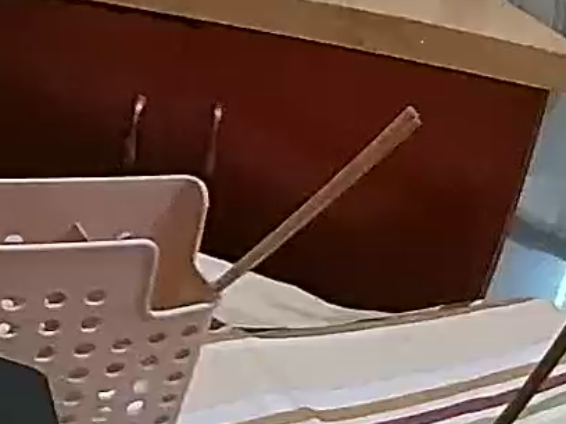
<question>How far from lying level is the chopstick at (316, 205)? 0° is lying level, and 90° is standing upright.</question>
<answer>56°</answer>
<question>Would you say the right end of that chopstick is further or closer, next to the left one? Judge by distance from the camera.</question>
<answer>closer</answer>
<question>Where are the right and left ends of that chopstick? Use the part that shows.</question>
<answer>(418, 112) and (210, 294)</answer>
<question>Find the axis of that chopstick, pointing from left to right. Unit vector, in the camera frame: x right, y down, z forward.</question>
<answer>[0.74, -0.62, -0.27]</answer>
